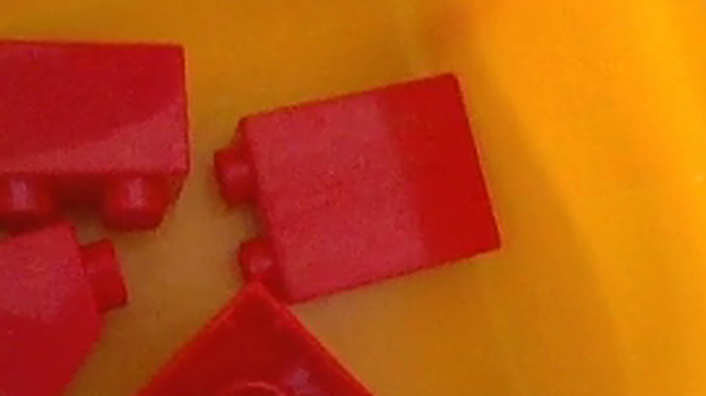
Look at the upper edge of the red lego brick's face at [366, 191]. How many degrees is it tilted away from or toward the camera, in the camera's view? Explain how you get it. Normal (right, down, forward): (0.22, -0.11, -0.97)
Result: Away from the camera by 7 degrees.
